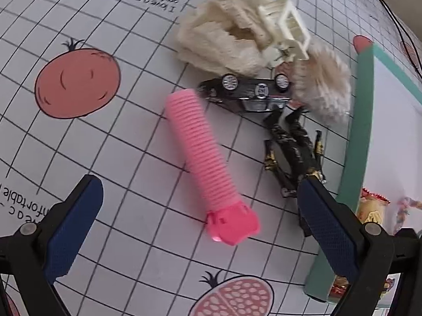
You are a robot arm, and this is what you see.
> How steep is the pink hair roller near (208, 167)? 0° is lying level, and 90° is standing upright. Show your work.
Ends: upper (178, 91); lower (239, 243)
Axis, lower to upper (right, down, forward): x=-0.37, y=-0.92, z=0.09
Up: x=0.28, y=-0.17, z=-0.95
Result: 2°
